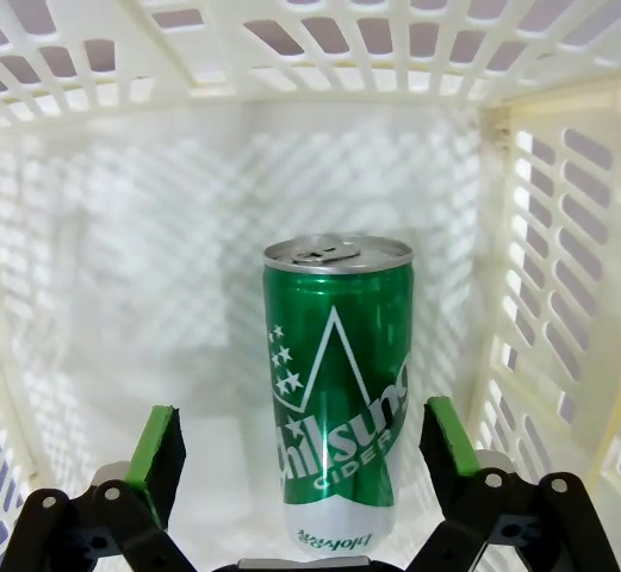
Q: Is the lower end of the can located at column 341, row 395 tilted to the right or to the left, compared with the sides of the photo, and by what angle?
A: 0 degrees
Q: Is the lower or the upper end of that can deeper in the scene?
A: the lower end
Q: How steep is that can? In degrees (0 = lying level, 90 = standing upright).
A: 4 degrees
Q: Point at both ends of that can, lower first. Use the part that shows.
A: column 339, row 556 and column 339, row 233
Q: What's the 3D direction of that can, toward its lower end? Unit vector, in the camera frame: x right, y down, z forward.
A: [0.03, 0.98, 0.22]
